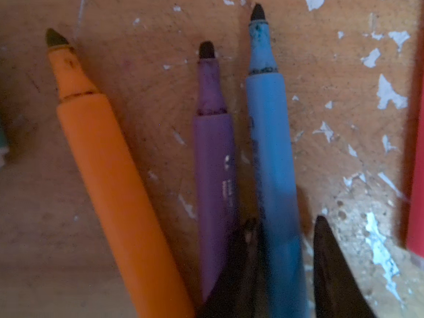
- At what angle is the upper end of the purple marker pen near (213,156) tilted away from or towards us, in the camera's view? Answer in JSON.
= {"direction": "towards", "degrees": 6}
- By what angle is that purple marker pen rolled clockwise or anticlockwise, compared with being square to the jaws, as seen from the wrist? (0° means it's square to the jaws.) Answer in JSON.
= {"direction": "anticlockwise", "degrees": 4}
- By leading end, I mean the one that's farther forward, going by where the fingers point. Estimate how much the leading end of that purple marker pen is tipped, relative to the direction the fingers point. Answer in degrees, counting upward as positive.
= 56
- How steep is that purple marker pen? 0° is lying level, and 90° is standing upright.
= 5 degrees.
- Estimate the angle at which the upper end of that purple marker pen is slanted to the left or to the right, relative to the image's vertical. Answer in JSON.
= {"direction": "left", "degrees": 2}
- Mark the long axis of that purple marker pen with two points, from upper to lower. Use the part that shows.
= (209,41) and (218,296)
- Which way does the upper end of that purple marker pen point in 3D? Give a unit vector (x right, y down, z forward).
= (-0.07, -0.99, -0.10)
